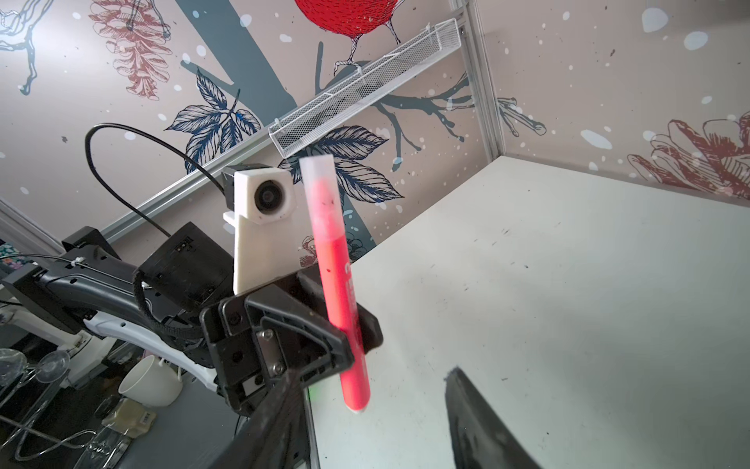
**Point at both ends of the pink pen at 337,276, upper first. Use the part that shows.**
313,155 and 364,410

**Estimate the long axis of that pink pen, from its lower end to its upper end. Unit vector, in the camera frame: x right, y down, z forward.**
[-0.16, -0.95, -0.27]

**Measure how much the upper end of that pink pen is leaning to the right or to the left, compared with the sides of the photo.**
11 degrees to the left.

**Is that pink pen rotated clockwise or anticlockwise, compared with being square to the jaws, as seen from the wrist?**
Anticlockwise.

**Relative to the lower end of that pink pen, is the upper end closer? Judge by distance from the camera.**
Yes.

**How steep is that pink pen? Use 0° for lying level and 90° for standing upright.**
65 degrees.

